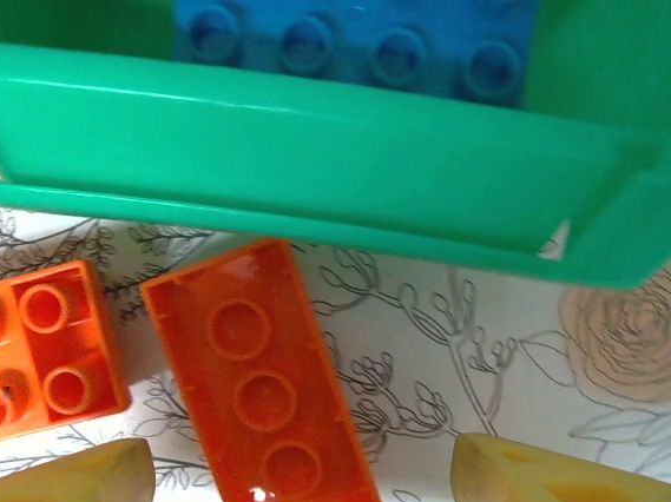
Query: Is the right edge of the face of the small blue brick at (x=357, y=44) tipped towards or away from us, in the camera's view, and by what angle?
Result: 5 deg away from us.
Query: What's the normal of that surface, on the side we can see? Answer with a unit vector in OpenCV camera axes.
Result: (0.04, 0.08, -1.00)
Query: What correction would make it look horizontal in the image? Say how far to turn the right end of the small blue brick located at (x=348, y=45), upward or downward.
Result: Turn it 5 deg upward.
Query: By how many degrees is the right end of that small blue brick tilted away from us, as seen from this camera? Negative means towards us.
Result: 1
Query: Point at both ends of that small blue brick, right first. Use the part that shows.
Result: (x=530, y=62) and (x=174, y=30)
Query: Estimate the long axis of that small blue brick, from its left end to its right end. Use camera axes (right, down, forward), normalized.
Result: (0.99, 0.11, 0.04)
